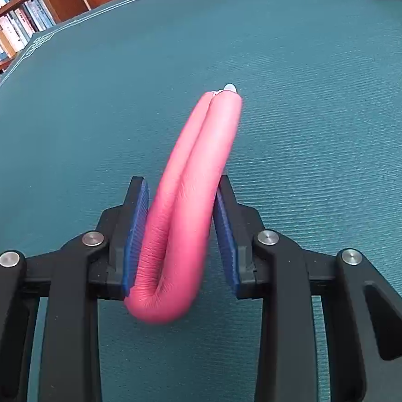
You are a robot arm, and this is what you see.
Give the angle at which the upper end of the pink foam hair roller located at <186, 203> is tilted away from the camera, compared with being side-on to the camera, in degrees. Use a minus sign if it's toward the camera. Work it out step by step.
Ends: upper <219, 81>; lower <149, 323>
Axis, lower to upper (right, down, forward): x=0.25, y=-0.95, z=0.20
Result: 13
